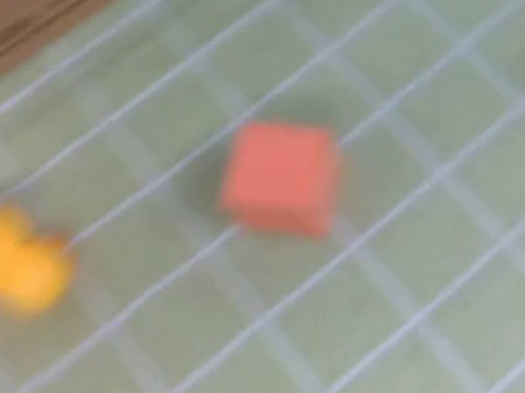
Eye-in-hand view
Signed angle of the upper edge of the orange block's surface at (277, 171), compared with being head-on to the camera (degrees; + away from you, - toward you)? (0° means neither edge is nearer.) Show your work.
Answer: Normal (right, down, forward): x=-0.24, y=-0.34, z=-0.91
Result: 22
